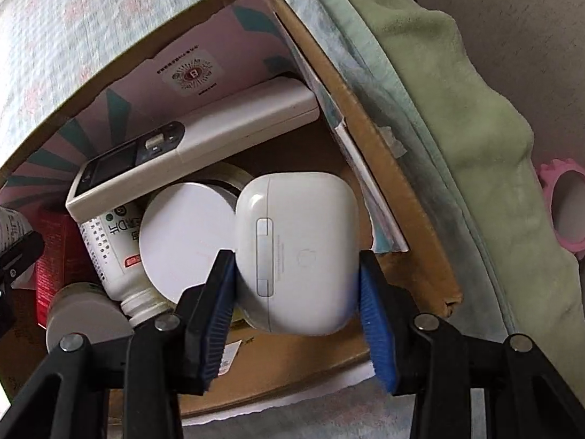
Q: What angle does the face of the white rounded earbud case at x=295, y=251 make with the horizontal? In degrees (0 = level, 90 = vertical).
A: 9 deg
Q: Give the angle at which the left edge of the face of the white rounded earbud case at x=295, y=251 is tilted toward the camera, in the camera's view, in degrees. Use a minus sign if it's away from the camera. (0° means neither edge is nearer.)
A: -3
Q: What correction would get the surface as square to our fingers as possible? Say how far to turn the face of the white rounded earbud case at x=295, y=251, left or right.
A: Turn it 4 deg right
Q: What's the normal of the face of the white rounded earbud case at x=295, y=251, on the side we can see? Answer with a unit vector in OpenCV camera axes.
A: [-0.06, -0.12, -0.99]
